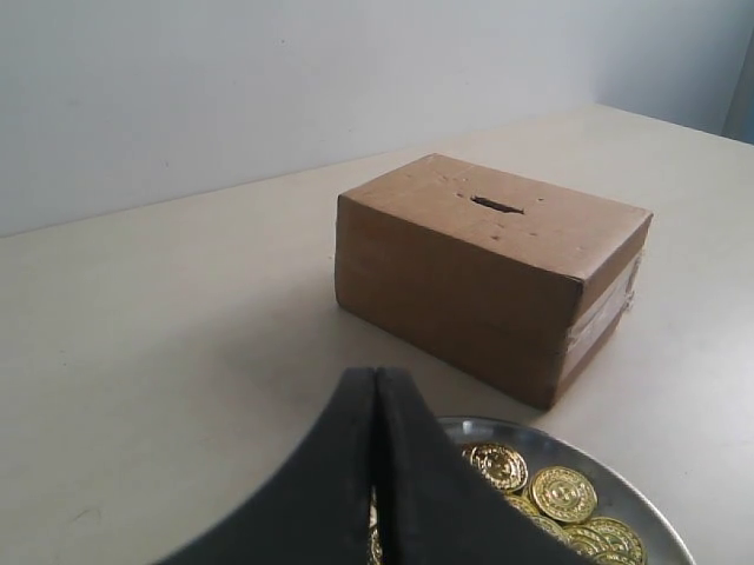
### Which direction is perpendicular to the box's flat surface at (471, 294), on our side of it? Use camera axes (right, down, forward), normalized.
(-0.63, 0.42, -0.65)

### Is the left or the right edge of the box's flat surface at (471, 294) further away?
Left

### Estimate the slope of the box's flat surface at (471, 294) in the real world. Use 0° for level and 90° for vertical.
89 degrees

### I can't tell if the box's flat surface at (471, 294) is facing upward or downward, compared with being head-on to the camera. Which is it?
Down

